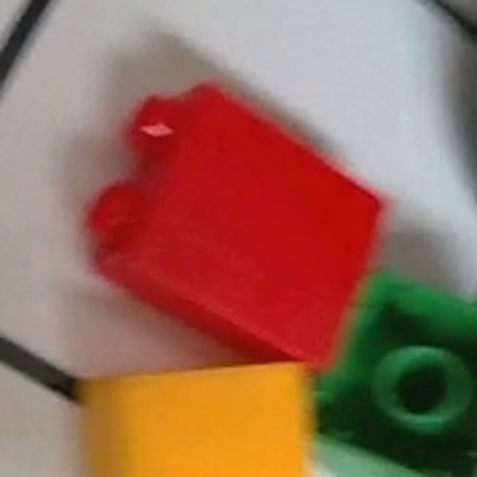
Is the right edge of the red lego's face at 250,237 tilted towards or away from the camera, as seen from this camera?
away from the camera
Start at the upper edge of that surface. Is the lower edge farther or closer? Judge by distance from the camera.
closer
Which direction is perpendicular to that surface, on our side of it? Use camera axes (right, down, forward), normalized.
(0.46, -0.14, -0.88)
